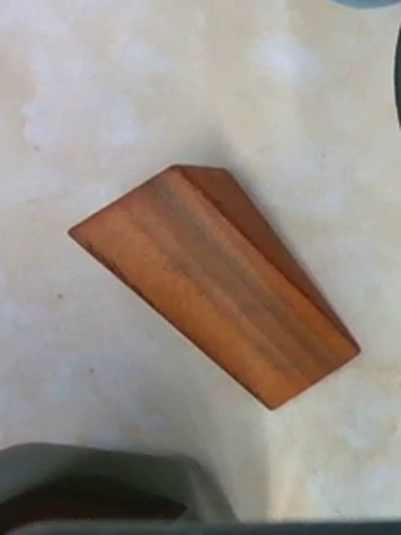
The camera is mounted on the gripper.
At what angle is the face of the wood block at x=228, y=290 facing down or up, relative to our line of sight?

Down by 25°.

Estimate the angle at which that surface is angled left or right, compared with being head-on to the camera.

Left by 8°.

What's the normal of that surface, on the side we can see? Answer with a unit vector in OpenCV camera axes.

[-0.16, 0.39, -0.91]

